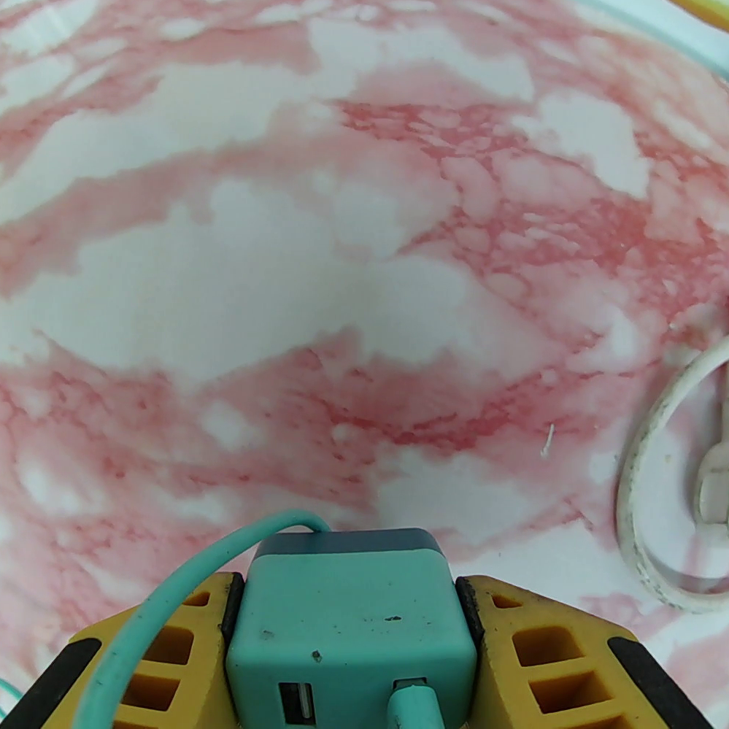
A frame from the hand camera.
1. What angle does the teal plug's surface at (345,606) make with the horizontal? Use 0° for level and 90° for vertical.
65°.
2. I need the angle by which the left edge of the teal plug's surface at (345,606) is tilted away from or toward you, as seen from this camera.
Away from me by 3°.
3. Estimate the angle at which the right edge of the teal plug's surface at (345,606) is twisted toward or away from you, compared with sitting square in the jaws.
Toward me by 3°.
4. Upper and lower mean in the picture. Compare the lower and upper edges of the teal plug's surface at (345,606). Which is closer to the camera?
The lower edge.
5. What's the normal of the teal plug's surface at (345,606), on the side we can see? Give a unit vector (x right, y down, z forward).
[-0.03, -0.95, -0.31]
